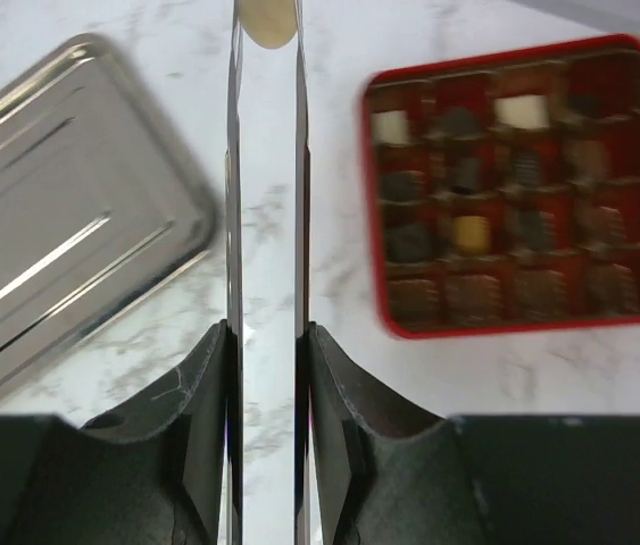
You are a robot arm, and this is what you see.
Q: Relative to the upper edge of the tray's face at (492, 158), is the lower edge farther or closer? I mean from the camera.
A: closer
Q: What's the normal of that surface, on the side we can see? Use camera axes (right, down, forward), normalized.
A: (-0.10, -0.15, -0.98)
